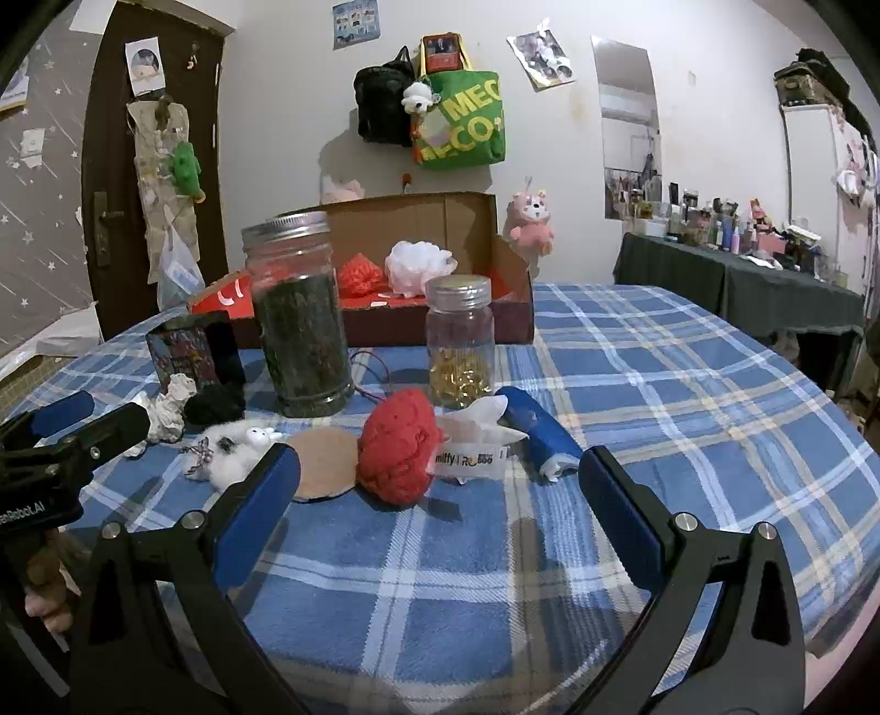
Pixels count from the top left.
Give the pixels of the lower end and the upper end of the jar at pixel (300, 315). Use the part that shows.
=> (321, 416) and (287, 214)
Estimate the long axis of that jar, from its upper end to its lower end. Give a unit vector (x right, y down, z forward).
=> x=0.04, y=0.91, z=0.41
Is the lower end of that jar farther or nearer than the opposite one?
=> Farther.
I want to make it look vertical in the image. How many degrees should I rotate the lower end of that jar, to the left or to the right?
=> Turn it left by 10 degrees.
